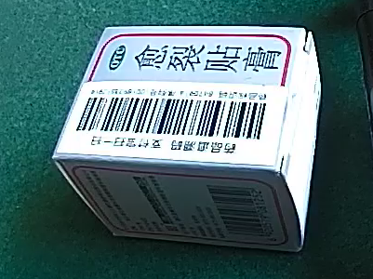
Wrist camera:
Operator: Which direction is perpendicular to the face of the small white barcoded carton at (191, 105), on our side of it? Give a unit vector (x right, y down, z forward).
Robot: (-0.26, -0.54, -0.80)
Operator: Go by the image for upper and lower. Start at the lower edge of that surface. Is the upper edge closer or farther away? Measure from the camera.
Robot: Farther away
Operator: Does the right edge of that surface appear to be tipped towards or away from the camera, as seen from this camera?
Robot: Towards the camera
